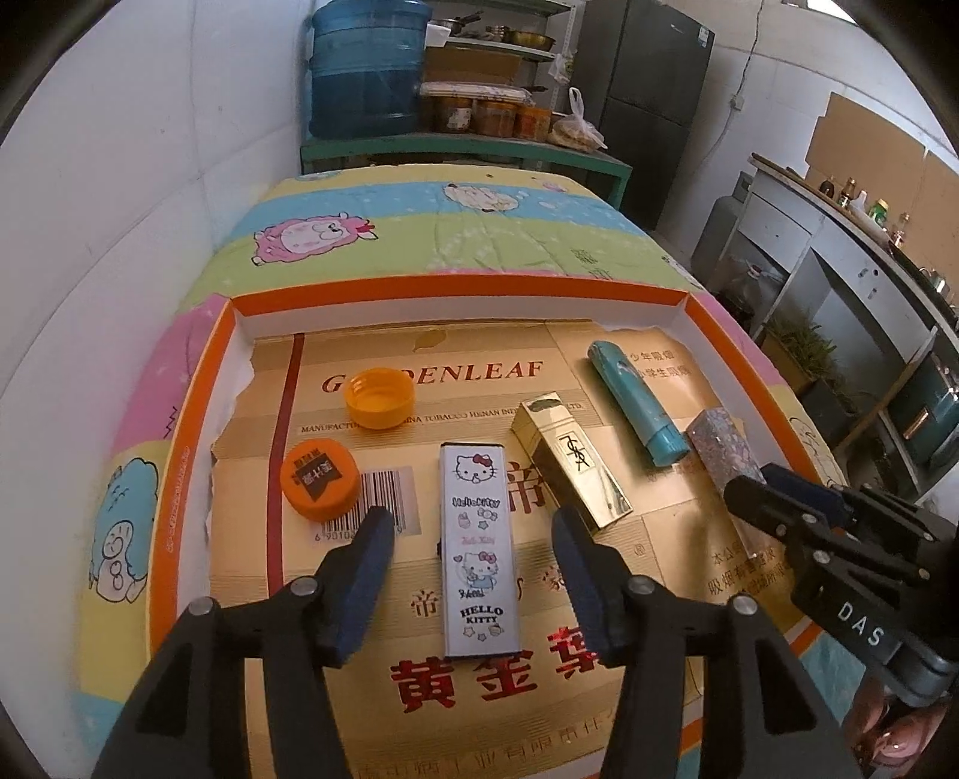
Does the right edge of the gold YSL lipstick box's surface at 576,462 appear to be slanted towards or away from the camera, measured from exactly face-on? Away from the camera.
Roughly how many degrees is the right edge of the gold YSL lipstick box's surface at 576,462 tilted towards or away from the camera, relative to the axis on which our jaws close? 5 deg away from the camera.
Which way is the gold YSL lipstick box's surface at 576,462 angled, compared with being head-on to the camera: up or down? Up.
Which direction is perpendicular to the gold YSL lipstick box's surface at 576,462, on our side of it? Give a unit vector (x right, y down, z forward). [0.11, -0.62, -0.78]
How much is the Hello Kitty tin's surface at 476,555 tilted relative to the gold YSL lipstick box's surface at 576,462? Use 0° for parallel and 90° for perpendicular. 3 deg.
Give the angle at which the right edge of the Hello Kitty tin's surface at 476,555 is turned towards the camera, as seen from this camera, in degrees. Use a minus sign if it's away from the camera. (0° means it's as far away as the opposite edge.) -10
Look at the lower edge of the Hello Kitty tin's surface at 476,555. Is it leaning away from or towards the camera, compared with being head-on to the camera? Towards the camera.
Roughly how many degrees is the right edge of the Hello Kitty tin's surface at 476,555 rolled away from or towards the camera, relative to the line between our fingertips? 8 deg away from the camera.
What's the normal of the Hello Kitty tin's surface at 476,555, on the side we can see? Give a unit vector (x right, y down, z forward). [0.17, -0.62, -0.76]
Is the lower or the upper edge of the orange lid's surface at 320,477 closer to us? The lower edge.
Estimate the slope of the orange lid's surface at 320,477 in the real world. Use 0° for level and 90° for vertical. 8 deg.
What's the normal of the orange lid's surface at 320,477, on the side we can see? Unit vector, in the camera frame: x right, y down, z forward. [0.18, -0.58, -0.79]
